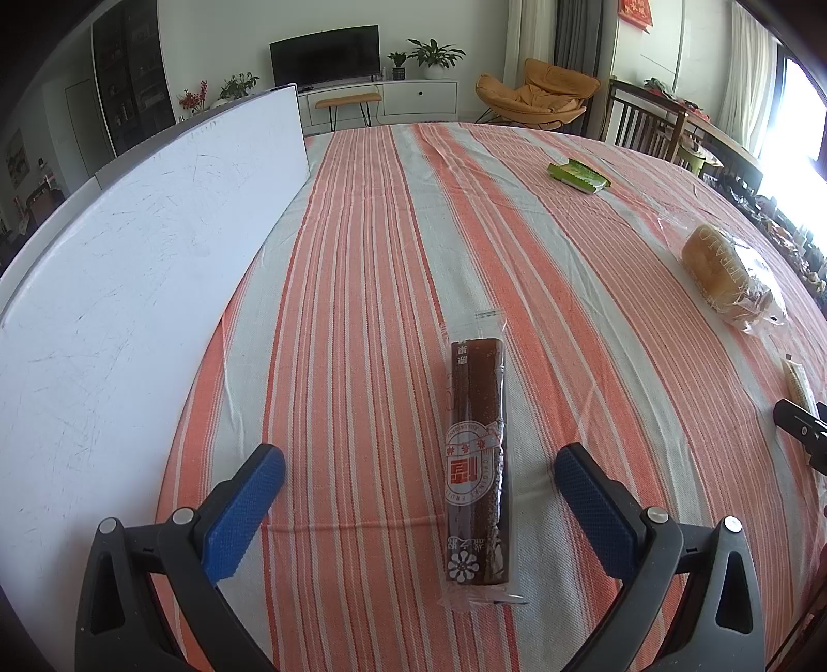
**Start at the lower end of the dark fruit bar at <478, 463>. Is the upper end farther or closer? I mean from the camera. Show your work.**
Ends: upper <474, 339>; lower <476, 585>
Axis, lower to upper (right, down, forward): x=0.07, y=-0.78, z=0.62
Result: farther

